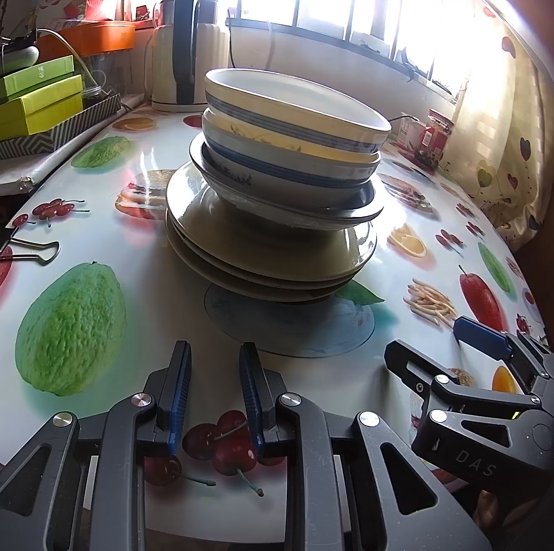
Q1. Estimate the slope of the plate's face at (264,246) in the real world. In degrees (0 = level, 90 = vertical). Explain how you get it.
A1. Normal (right, down, forward): [0.25, -0.62, -0.74]
Up: [0.24, -0.63, -0.74]
Result: 1°.

